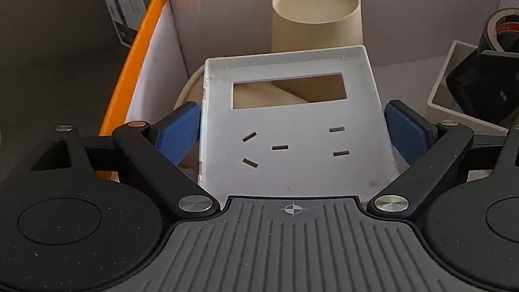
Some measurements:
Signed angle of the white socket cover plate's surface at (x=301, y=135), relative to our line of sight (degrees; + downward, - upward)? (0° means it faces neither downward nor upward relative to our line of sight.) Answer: -28
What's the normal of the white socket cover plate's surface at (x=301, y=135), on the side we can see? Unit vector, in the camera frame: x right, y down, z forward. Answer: [-0.13, -0.44, -0.89]
